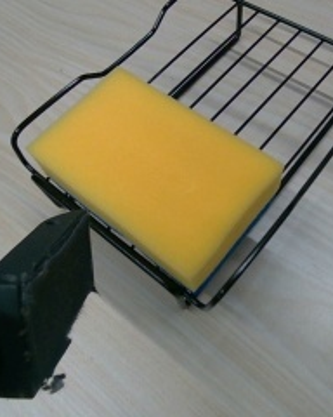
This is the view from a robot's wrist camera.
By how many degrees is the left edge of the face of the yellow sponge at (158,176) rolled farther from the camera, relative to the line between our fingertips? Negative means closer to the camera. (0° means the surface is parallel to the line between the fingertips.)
4

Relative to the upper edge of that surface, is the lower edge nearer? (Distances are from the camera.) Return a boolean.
true

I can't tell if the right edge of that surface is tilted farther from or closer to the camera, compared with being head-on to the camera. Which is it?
closer

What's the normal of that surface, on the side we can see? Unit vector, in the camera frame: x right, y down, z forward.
(-0.13, -0.42, -0.90)

